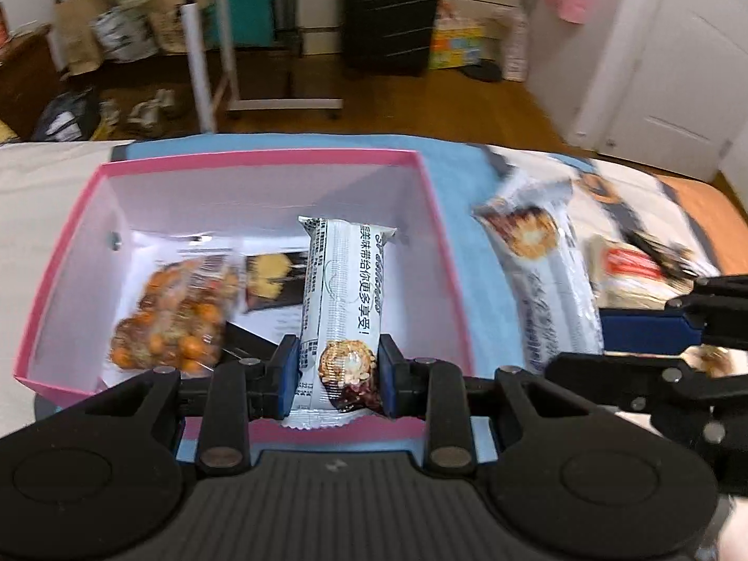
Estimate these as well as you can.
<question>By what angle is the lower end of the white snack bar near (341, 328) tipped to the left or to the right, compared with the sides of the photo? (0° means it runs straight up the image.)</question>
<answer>7° to the left</answer>
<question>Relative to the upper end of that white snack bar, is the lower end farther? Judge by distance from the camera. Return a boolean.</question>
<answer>False</answer>
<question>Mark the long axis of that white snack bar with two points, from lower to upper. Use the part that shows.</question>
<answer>(328, 433) and (353, 221)</answer>
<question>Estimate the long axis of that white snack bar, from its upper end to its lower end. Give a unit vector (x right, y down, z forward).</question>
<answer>(-0.07, 0.89, -0.46)</answer>
